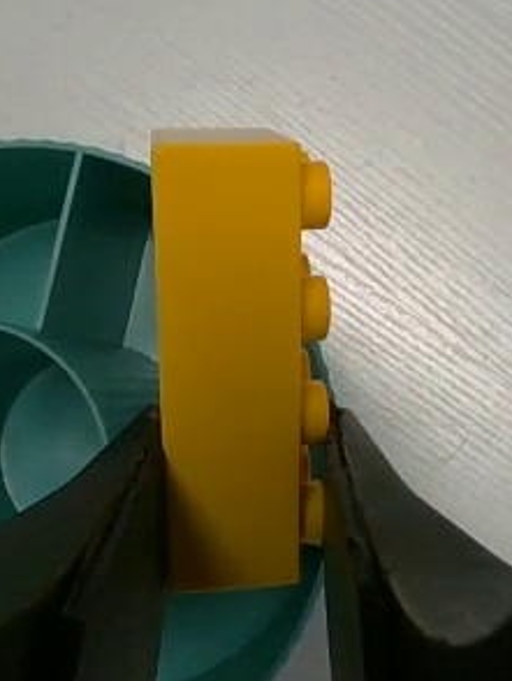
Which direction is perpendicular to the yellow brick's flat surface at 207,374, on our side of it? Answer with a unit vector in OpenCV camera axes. x=0.09, y=0.23, z=-0.97
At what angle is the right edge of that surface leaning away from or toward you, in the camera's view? 2° away
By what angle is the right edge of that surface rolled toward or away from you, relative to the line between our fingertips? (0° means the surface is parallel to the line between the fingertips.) 8° away
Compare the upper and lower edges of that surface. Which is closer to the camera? upper
